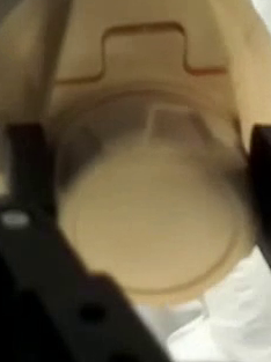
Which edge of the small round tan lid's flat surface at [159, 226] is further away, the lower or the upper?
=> Lower
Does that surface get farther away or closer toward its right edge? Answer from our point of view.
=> Farther away
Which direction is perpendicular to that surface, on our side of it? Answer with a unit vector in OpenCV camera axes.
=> (0.17, 0.33, -0.93)
